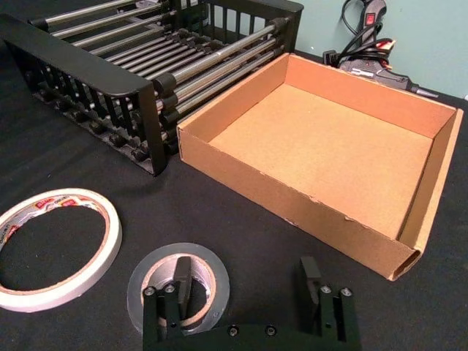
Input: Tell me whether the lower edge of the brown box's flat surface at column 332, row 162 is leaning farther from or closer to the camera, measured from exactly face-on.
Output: Closer
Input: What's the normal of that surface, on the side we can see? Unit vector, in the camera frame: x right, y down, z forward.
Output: x=0.04, y=-0.69, z=-0.72
